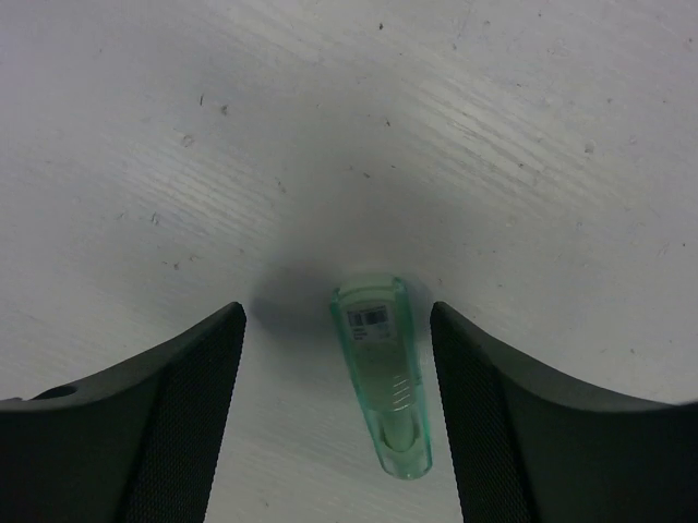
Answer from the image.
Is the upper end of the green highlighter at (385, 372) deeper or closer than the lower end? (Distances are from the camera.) Closer.
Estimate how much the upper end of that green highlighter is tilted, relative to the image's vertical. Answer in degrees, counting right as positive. -11
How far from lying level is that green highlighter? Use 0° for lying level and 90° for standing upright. 6 degrees.
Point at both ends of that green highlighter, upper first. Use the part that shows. (366, 275) and (406, 480)
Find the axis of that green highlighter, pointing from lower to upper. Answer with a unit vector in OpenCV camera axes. [-0.19, -0.91, -0.36]
